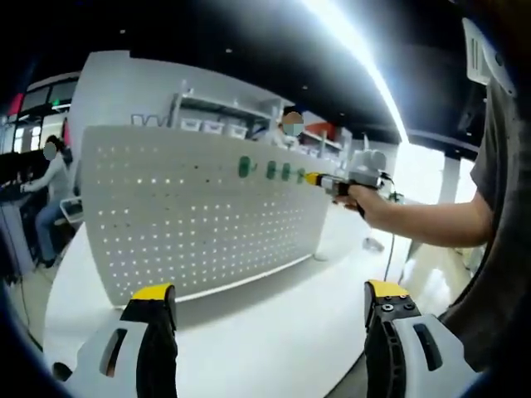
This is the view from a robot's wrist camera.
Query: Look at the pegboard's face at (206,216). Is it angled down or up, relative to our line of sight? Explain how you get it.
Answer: Normal (right, down, forward): (0.63, 0.26, -0.73)
Result: down
